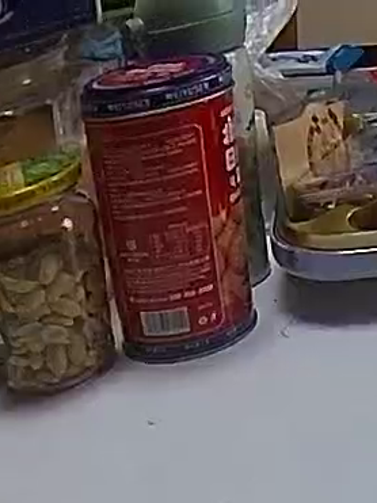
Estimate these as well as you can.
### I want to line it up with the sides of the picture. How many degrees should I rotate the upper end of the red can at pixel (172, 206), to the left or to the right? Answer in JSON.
{"turn": "right", "degrees": 7}

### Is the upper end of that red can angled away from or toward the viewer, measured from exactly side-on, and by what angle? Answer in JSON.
{"direction": "toward", "degrees": 18}

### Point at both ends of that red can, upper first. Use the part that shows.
(157, 59) and (193, 355)

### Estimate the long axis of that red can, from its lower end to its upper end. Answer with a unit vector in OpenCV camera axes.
x=-0.15, y=-0.92, z=-0.35

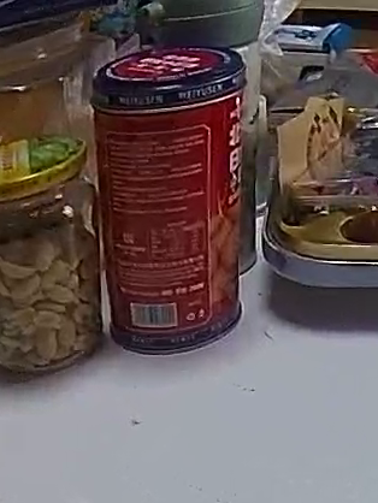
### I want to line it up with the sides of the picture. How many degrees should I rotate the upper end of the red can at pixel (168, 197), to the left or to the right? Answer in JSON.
{"turn": "none", "degrees": 0}

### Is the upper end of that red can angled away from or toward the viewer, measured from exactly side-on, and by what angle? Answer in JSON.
{"direction": "toward", "degrees": 23}

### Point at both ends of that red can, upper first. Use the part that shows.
(173, 45) and (171, 352)

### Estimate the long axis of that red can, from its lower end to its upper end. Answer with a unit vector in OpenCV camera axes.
x=-0.04, y=-0.90, z=-0.44

